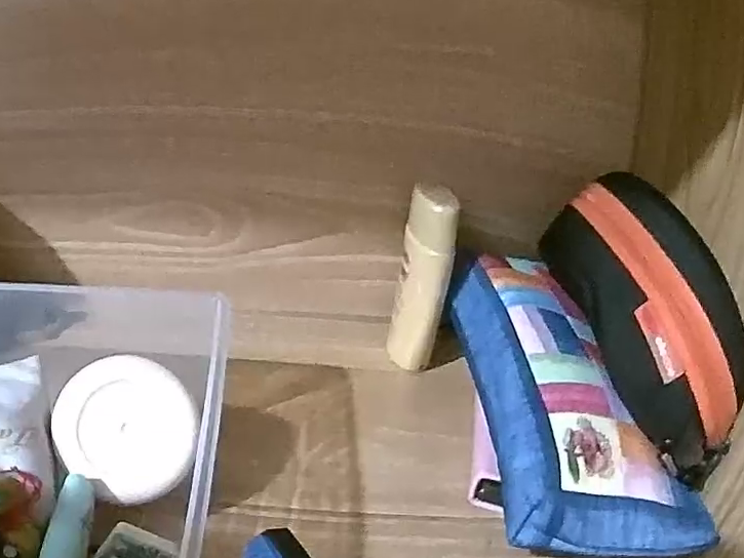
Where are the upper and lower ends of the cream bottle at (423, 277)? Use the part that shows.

(436, 185) and (405, 369)

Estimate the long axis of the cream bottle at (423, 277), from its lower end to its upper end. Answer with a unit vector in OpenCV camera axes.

[0.14, -0.88, -0.46]

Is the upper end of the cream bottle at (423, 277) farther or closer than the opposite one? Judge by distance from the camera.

Closer

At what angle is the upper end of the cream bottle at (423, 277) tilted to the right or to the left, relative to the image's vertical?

10 degrees to the right

